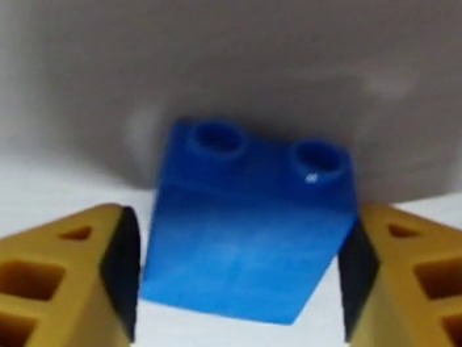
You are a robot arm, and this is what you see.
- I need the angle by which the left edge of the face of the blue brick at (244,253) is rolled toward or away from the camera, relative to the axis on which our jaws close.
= 1° away from the camera
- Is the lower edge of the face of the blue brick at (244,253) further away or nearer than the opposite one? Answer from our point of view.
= further away
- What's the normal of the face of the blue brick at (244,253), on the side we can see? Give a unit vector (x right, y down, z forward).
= x=-0.06, y=0.64, z=-0.77
